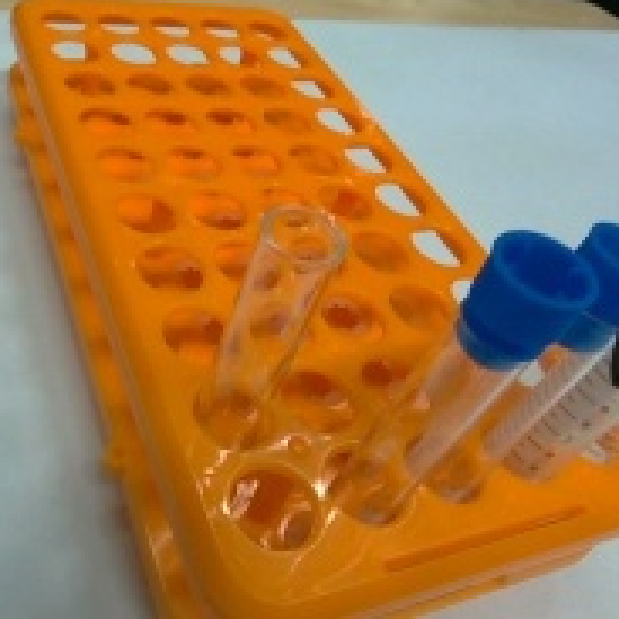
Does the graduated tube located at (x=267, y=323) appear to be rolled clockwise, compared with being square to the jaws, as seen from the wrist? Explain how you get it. Ends: lower (x=214, y=441); upper (x=319, y=209)
Axis, upper to lower (right, down, forward): x=-0.31, y=0.61, z=0.73
Fingers: x=-0.15, y=-0.42, z=0.89
Result: Yes
